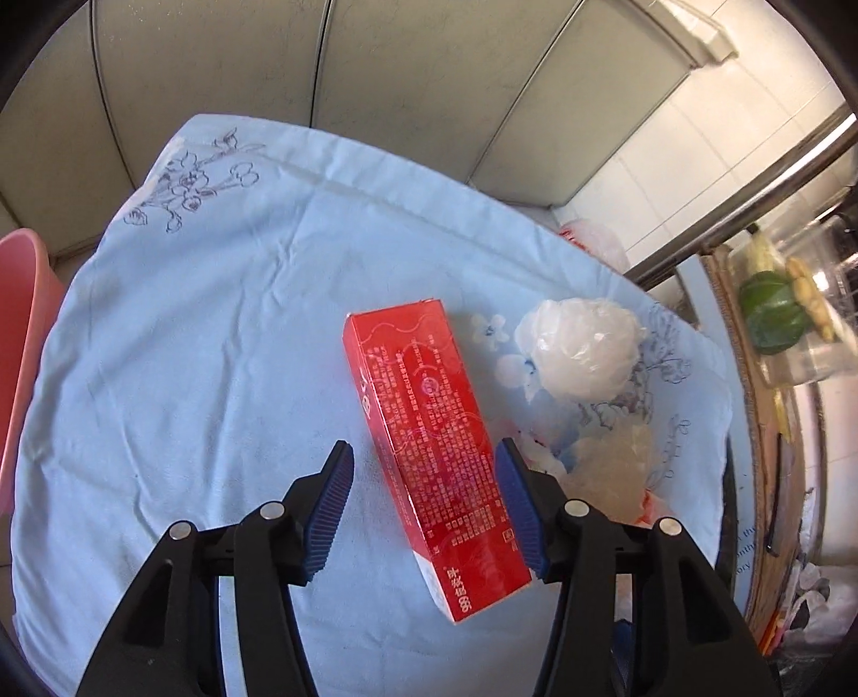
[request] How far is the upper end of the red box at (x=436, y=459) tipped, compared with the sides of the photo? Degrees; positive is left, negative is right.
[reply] 17
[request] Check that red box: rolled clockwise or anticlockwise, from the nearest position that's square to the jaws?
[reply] Anticlockwise
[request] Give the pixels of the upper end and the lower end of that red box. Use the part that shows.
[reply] (x=389, y=303) and (x=486, y=612)
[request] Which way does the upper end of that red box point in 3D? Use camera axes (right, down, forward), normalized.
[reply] [-0.29, -0.93, 0.21]
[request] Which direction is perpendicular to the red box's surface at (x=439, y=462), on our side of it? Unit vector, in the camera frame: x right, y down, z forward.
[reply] [0.29, -0.30, -0.91]
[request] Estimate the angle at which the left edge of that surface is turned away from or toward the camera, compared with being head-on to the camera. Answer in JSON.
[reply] {"direction": "toward", "degrees": 19}
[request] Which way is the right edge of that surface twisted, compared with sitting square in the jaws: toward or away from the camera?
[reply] Away
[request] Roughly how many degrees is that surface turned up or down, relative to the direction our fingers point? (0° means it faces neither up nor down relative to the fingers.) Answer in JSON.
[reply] {"direction": "up", "degrees": 31}
